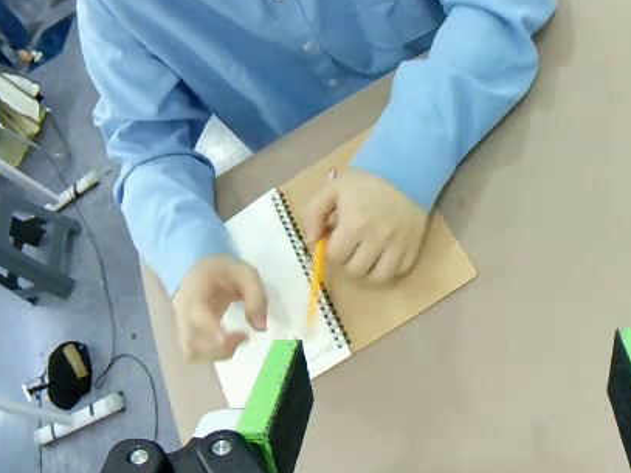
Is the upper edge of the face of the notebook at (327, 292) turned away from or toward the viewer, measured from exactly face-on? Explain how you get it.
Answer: Normal (right, down, forward): (-0.45, -0.34, -0.83)
Result: Away
